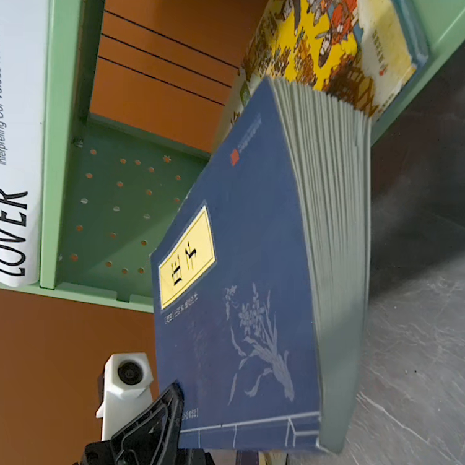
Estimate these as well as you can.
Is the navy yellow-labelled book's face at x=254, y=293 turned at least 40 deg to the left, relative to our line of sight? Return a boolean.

true

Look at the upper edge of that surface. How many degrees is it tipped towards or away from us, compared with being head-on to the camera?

3 deg away

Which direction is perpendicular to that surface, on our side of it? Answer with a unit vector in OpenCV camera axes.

[-0.91, -0.09, -0.41]

